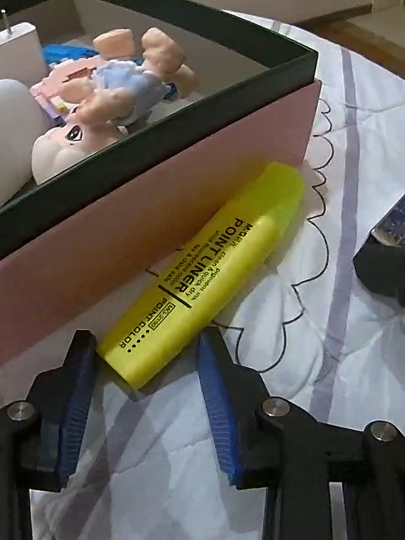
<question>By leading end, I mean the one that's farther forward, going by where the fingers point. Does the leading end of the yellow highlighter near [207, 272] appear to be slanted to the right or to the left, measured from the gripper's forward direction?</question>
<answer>to the right</answer>
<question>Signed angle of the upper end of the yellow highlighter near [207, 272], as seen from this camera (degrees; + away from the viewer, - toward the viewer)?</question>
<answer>22</answer>
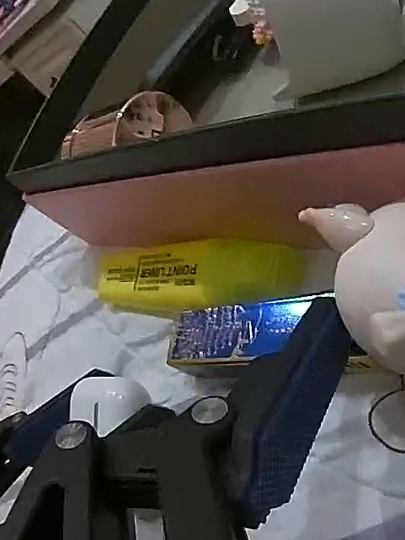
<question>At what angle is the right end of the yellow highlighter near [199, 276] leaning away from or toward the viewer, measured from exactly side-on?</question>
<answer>48 deg toward the viewer</answer>
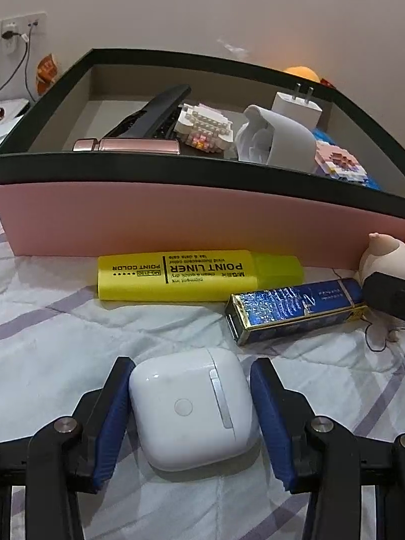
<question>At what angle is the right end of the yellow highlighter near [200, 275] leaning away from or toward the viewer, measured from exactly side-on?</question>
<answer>15 deg away from the viewer</answer>
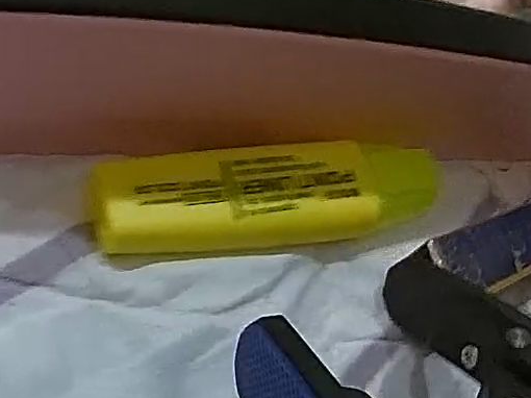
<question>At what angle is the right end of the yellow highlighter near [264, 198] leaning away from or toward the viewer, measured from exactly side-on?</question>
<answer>33 deg away from the viewer</answer>
